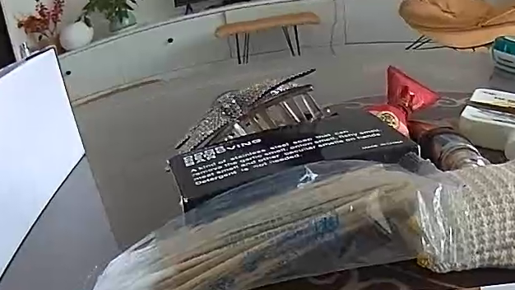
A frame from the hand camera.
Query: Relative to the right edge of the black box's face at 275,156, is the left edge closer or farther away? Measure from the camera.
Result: farther away
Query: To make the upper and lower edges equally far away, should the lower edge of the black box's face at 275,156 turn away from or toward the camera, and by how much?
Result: turn it away from the camera by 66°
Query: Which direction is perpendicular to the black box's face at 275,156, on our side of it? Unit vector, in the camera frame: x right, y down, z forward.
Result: x=-0.16, y=-0.91, z=-0.37
